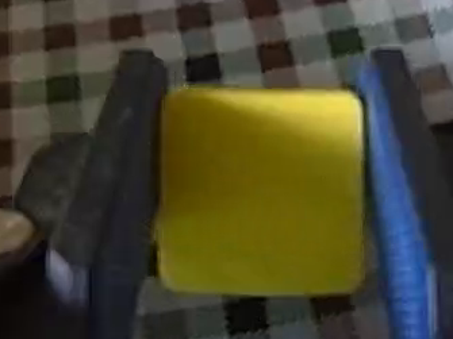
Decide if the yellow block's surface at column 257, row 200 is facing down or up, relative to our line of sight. down
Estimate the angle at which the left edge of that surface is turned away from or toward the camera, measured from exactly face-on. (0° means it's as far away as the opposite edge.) 4° away from the camera
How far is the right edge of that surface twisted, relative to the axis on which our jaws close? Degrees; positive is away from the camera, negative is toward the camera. -5
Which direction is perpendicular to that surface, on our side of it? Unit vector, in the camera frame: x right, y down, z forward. (-0.11, 0.26, -0.96)
